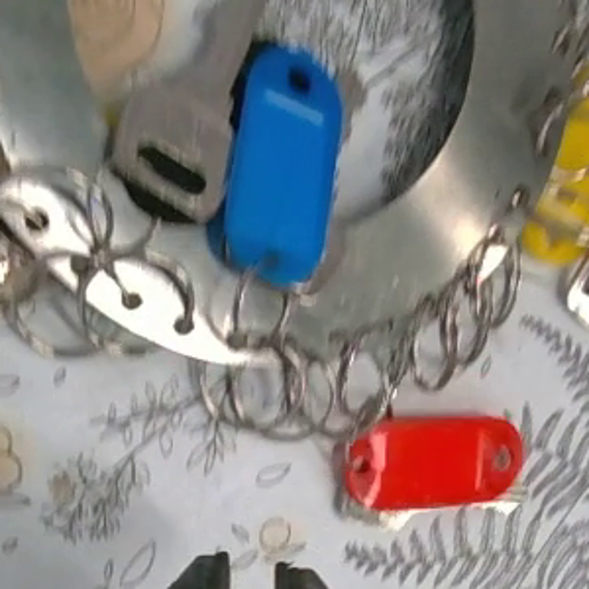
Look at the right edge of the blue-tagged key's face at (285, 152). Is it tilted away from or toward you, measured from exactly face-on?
Away
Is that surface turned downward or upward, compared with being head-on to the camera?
Up
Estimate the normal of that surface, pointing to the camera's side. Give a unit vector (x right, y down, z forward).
[0.43, -0.27, -0.86]
